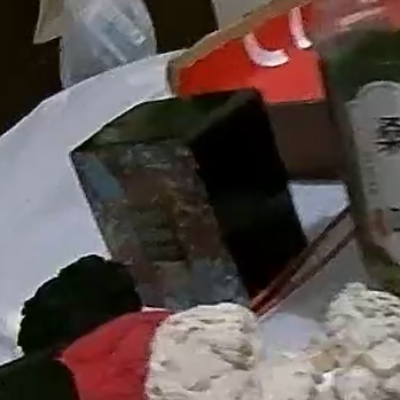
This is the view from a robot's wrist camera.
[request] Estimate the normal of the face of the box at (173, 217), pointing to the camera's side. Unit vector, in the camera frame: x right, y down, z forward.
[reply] [-0.61, 0.47, -0.64]
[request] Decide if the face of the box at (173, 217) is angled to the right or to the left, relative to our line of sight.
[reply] to the left
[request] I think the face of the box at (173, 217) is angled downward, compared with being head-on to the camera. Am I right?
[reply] yes
